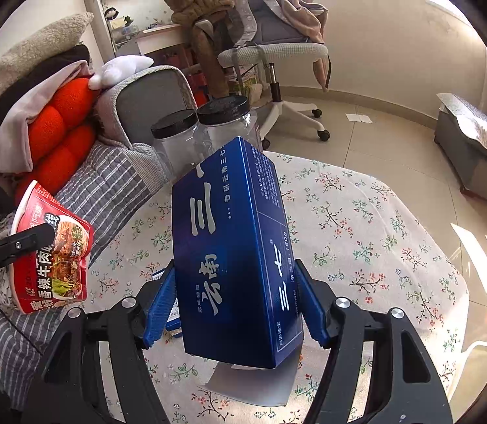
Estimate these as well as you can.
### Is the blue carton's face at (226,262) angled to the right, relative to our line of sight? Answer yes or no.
No

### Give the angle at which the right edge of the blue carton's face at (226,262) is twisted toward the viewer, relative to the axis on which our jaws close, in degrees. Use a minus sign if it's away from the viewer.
36

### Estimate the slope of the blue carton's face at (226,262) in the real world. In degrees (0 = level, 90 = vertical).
32 degrees

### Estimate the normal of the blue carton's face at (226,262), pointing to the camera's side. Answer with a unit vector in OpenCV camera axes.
x=-0.55, y=-0.24, z=-0.80

